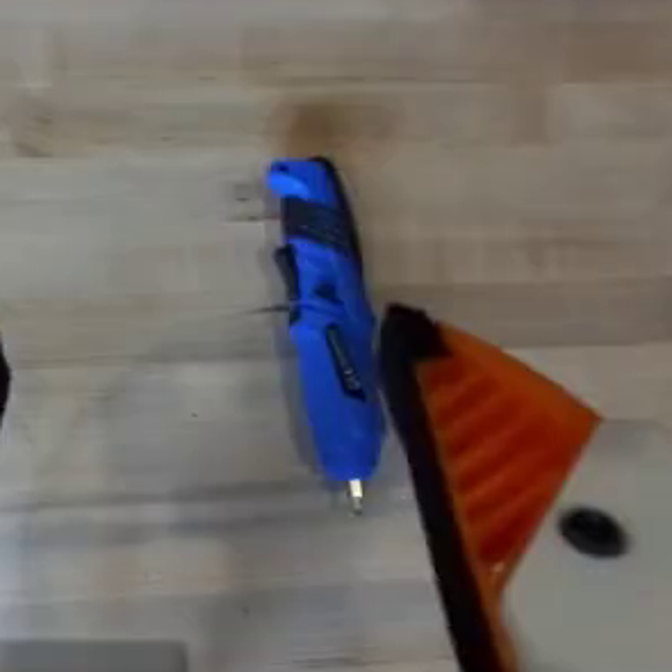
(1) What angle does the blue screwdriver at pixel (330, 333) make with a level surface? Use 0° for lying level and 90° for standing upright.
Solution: 3°.
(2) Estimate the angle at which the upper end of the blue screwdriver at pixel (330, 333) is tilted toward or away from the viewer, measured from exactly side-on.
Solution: Away by 12°.
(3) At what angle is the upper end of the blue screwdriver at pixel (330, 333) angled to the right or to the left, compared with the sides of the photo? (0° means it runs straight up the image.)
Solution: Left by 7°.
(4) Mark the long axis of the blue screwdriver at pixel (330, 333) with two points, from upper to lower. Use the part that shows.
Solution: (310, 154) and (351, 514)
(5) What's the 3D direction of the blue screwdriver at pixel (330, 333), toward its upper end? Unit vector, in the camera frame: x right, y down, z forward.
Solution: x=-0.11, y=-0.98, z=0.19
